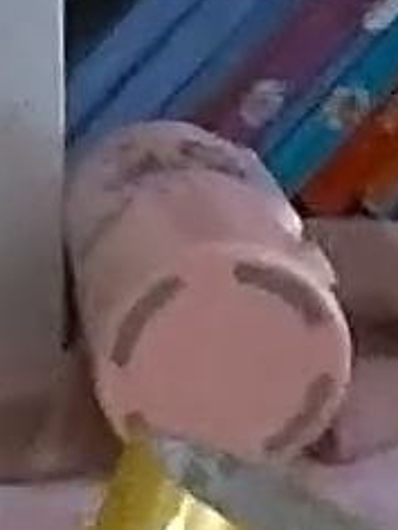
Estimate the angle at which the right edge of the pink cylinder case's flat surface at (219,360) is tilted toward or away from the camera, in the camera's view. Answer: away from the camera by 10 degrees
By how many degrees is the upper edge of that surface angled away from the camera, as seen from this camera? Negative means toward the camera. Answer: -23
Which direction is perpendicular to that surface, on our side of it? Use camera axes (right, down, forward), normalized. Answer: (0.16, 0.33, -0.93)
